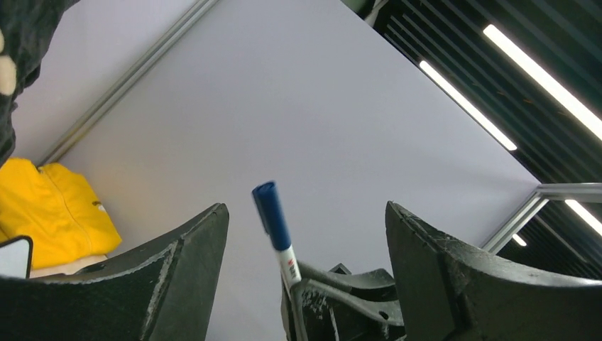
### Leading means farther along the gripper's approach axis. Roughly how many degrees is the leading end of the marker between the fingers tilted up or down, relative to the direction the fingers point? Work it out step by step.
Ends: upper (261, 184); lower (297, 290)
Axis, lower to upper (right, down, forward): [-0.21, -0.84, -0.50]
Fingers: [0.01, -0.76, 0.65]
Result: up by 71 deg

